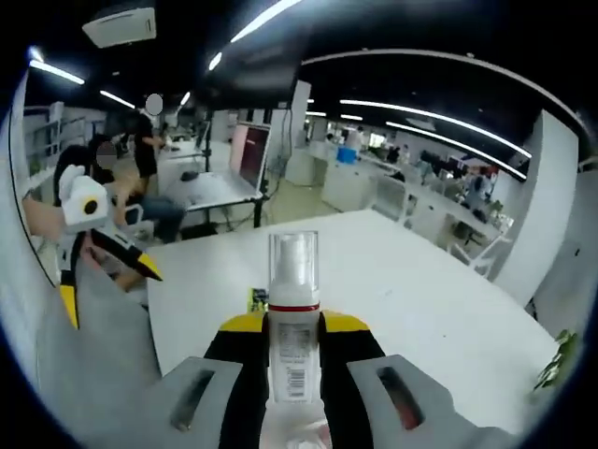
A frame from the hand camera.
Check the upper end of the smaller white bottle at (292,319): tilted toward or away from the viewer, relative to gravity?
Away.
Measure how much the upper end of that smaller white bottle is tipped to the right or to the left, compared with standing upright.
Left by 17°.
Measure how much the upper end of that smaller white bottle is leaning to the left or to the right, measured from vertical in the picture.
Left by 1°.
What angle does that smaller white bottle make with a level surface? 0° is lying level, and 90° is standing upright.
58°.
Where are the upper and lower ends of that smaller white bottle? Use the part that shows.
(291,232) and (295,403)
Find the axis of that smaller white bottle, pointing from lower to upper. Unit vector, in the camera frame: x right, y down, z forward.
[-0.02, -1.00, 0.08]
